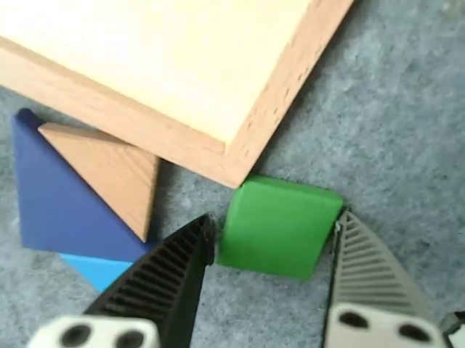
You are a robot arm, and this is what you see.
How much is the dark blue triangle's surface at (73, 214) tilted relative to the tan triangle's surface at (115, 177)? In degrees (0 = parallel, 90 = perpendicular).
1 degree.

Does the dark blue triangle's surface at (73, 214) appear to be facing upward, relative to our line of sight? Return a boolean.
False

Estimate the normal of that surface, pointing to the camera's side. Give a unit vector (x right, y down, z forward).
[0.02, 0.43, -0.90]

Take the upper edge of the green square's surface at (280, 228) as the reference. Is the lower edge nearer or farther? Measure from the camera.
Farther.

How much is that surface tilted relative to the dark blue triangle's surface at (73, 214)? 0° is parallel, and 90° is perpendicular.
2 degrees.

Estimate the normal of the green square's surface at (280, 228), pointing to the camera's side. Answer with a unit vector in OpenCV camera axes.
[0.00, 0.40, -0.92]

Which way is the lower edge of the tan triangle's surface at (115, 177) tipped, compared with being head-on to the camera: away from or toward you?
Away from me.

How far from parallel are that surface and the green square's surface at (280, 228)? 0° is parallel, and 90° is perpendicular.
2 degrees.

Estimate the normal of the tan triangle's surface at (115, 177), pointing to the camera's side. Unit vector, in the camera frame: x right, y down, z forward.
[0.03, 0.42, -0.91]

